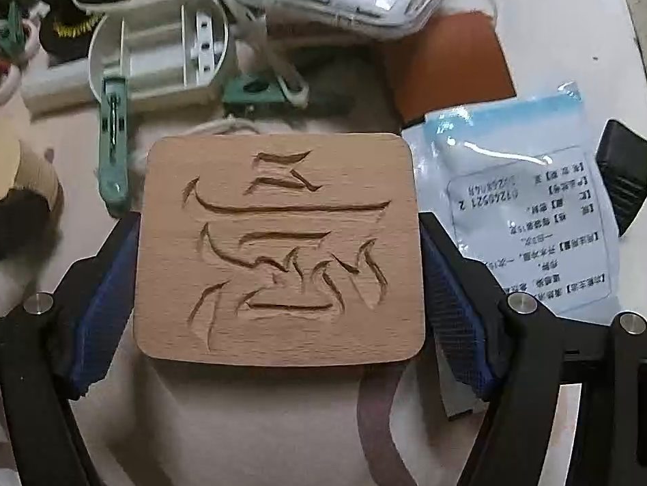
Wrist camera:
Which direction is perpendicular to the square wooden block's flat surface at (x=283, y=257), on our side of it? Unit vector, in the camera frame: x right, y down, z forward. [0.03, -0.12, -0.99]
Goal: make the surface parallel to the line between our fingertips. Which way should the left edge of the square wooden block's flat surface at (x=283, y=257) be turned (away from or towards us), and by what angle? Turn it 4 deg towards us
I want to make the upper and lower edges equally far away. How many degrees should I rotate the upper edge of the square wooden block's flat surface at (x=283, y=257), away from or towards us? Turn it 5 deg towards us
